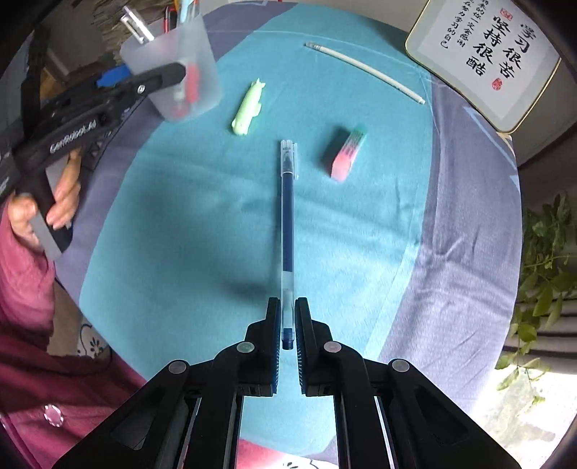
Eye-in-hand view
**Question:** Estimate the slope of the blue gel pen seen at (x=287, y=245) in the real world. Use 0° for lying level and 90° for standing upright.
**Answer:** 1 degree

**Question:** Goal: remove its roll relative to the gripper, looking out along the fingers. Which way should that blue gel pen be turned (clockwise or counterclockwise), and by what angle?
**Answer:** 0 degrees

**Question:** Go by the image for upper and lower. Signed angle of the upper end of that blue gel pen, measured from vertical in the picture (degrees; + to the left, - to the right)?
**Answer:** 0

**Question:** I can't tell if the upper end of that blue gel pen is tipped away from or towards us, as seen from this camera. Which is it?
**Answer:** away from us

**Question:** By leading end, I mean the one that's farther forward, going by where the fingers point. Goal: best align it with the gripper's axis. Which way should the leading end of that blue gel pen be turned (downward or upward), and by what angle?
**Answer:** turn it downward by 65 degrees

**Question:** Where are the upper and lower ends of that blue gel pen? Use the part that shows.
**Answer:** (x=288, y=140) and (x=287, y=350)

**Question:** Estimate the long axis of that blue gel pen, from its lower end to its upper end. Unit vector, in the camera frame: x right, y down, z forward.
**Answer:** x=0.00, y=-0.97, z=0.22

